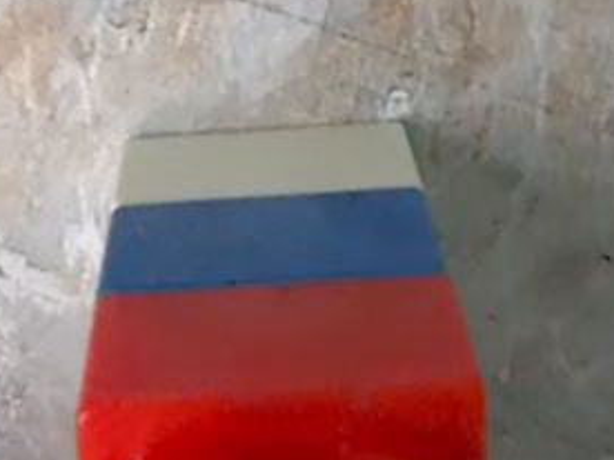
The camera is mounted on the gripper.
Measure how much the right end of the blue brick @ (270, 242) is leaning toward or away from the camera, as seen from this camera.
3 deg away from the camera.

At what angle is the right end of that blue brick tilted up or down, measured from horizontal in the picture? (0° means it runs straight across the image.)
4 deg up.

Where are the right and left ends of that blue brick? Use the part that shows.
(441, 231) and (99, 253)

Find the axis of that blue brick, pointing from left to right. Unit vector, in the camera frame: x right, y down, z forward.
(1.00, -0.06, 0.07)

